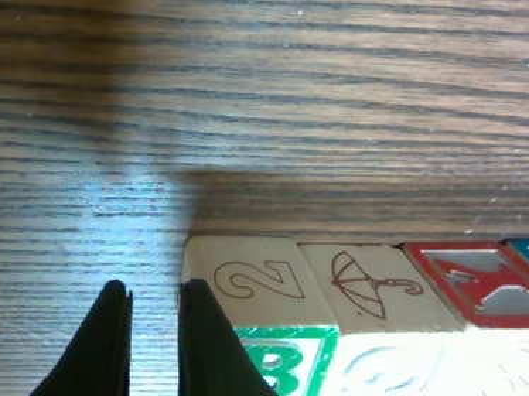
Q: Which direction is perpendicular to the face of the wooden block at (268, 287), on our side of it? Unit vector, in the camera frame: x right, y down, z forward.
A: x=0.17, y=-0.83, z=-0.53
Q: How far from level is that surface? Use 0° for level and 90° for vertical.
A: 90°.
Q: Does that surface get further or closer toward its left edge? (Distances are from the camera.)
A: Closer.
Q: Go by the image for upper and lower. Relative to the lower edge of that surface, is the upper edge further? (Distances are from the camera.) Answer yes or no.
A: Yes.
